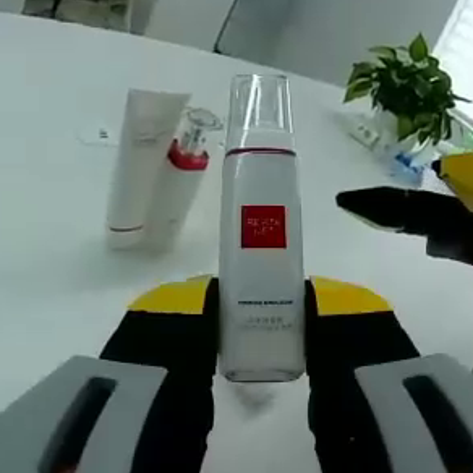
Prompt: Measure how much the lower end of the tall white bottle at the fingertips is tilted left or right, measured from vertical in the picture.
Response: 0 degrees

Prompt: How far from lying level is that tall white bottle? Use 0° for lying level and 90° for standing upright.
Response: 28 degrees

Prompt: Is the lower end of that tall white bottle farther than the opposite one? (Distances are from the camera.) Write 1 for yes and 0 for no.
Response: 0

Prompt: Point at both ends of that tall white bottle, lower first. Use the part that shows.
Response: (x=261, y=381) and (x=259, y=75)

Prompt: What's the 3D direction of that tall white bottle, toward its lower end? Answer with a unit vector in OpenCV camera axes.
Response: [-0.02, 0.96, -0.28]

